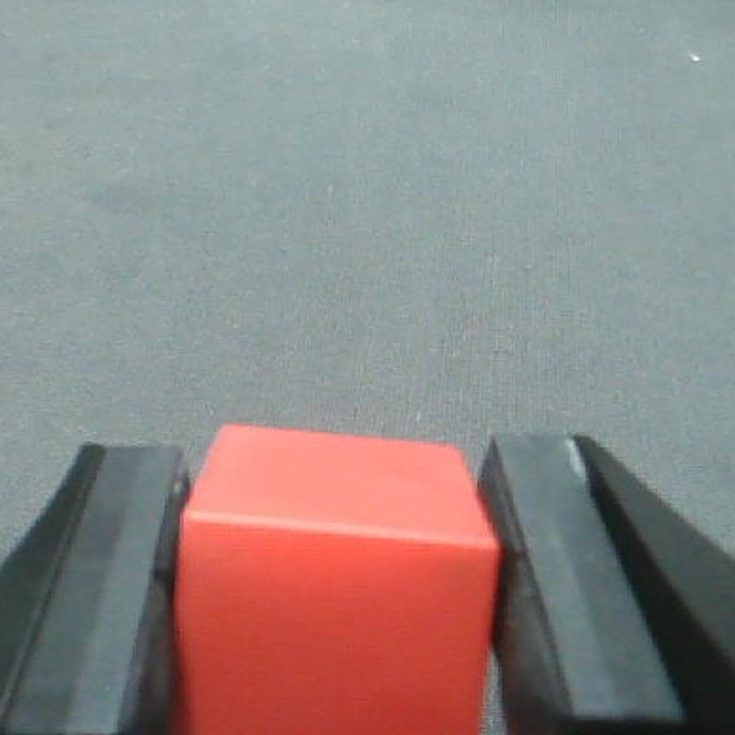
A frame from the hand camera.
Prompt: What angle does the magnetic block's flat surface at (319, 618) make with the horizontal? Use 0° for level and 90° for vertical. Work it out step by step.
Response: Normal (right, down, forward): x=0.02, y=0.26, z=-0.97
Up: x=0.08, y=-0.68, z=-0.73
Result: 58 deg

